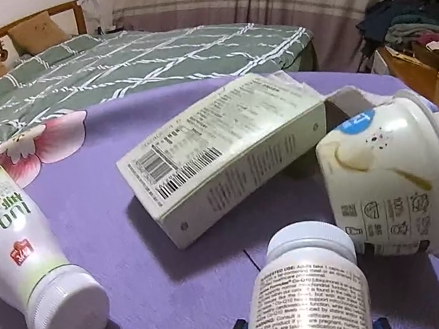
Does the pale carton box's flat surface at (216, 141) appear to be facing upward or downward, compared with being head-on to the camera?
up
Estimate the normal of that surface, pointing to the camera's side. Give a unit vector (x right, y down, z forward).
[-0.32, -0.66, -0.68]
